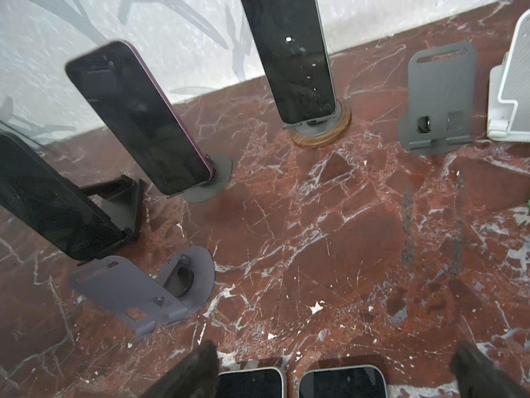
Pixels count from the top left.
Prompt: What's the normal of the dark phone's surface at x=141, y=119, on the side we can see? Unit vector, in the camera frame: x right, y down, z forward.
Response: (-0.12, 0.48, -0.87)

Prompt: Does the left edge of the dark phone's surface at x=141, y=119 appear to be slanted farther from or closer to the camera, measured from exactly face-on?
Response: farther

